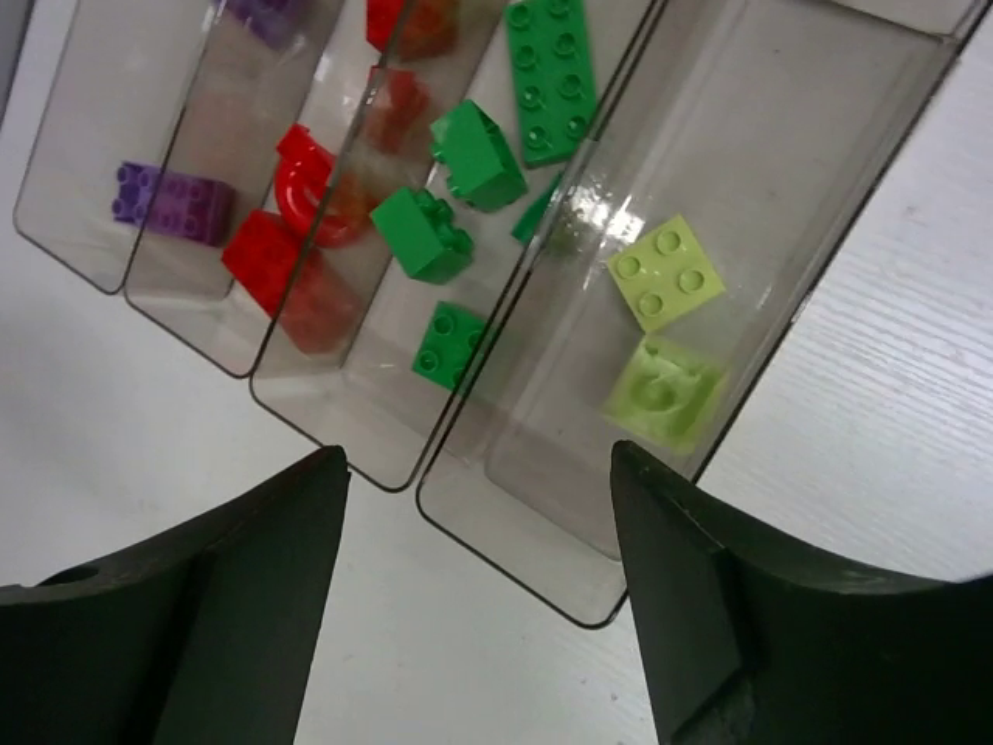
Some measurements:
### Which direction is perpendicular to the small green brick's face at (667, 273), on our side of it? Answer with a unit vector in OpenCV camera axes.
(-0.34, 0.06, -0.94)

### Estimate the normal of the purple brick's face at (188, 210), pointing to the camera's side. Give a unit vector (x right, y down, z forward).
(0.85, 0.48, -0.22)

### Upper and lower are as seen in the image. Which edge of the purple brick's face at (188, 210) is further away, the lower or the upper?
lower

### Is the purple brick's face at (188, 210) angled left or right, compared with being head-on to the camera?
right

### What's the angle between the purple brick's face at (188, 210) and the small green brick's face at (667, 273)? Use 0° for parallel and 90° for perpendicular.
87°

